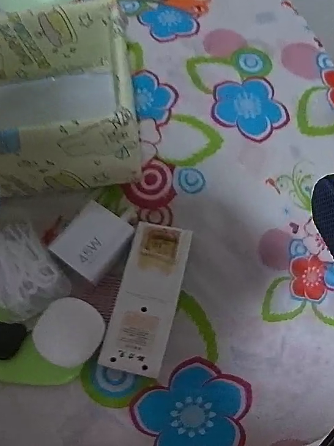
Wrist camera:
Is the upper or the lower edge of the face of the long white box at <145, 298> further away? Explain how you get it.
Normal (right, down, forward): x=-0.03, y=-0.35, z=-0.94
Result: The upper edge.

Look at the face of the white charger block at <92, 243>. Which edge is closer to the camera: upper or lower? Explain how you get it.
Normal (right, down, forward): x=-0.05, y=-0.37, z=-0.93
Result: The lower edge.

